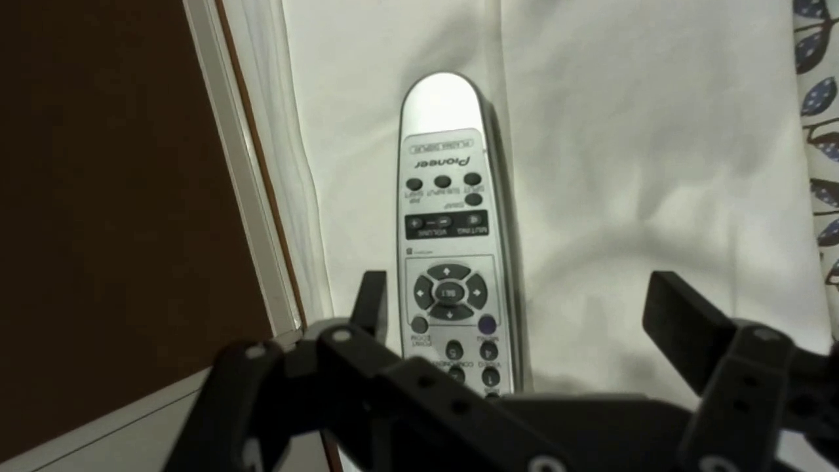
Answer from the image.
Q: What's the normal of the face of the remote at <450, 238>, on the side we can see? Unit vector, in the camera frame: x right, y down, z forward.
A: [-0.27, 0.00, -0.96]
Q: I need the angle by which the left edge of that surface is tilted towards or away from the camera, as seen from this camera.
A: away by 12°
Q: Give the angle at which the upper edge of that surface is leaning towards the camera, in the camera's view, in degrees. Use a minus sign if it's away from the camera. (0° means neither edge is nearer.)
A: 0
